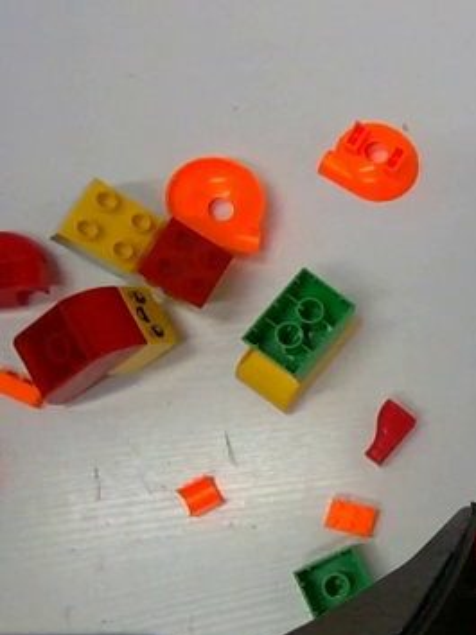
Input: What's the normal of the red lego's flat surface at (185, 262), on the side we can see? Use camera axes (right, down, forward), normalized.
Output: x=0.14, y=0.04, z=-0.99
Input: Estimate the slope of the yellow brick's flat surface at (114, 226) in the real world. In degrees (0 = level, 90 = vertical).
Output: 26°.
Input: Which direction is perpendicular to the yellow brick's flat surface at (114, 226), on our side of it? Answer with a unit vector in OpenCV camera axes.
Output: x=0.20, y=-0.04, z=-0.98
